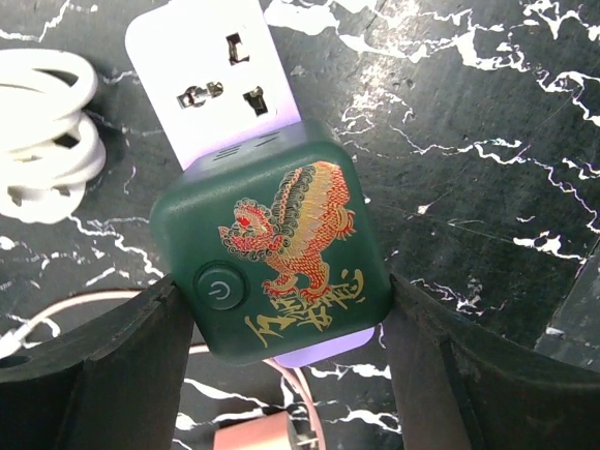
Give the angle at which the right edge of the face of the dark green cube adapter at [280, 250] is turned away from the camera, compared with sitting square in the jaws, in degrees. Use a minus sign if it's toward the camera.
0
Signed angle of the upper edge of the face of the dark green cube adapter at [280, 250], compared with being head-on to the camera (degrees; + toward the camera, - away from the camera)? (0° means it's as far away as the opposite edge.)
21
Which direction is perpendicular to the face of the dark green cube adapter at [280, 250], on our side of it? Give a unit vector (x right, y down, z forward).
x=0.01, y=0.30, z=-0.95
